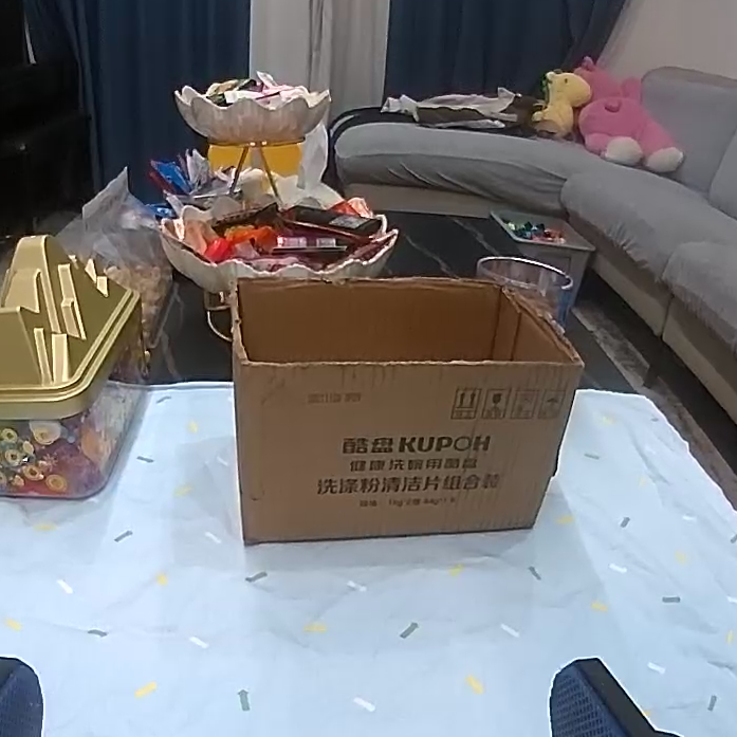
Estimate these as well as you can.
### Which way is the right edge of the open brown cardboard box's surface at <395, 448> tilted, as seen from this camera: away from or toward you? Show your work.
Normal (right, down, forward): (0.18, 0.50, -0.85)
Result: away from me

